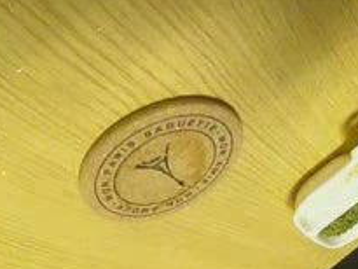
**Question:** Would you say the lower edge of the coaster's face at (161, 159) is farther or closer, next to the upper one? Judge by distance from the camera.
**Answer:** farther

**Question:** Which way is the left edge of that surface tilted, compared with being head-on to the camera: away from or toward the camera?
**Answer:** toward

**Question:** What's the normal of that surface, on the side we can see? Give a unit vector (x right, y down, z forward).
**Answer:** (0.49, 0.65, -0.58)

